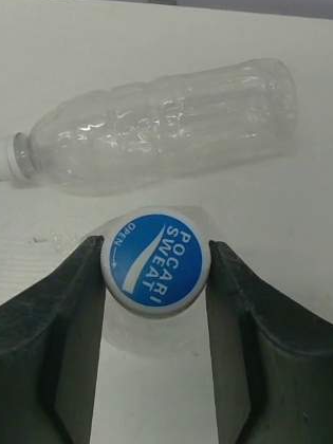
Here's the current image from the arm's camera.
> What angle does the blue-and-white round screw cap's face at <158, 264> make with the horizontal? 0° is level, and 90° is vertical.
6 degrees.
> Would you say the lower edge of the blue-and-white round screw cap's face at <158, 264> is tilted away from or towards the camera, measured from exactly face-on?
Towards.
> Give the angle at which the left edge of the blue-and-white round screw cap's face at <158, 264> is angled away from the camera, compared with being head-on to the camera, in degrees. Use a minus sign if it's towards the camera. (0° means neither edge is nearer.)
0
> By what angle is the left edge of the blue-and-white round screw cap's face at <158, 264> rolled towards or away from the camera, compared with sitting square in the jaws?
Towards by 1 degree.
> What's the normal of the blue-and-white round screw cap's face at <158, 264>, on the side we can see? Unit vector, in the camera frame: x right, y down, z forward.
[0.02, -0.29, -0.96]
